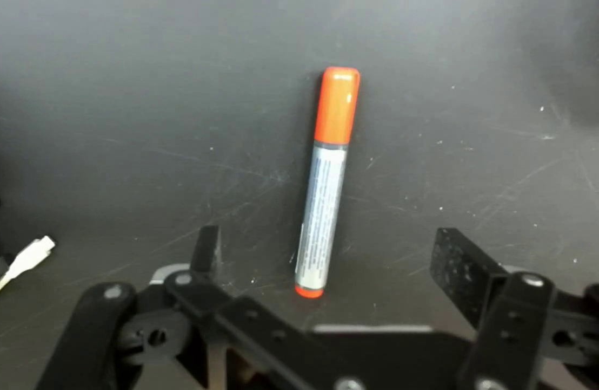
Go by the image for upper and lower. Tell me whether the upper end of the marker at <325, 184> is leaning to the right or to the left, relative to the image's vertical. To the right.
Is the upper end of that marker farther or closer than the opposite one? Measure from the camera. Closer.
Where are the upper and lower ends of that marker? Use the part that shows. <343, 67> and <308, 297>
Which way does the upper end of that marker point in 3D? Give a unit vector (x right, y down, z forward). (0.12, -0.92, -0.36)
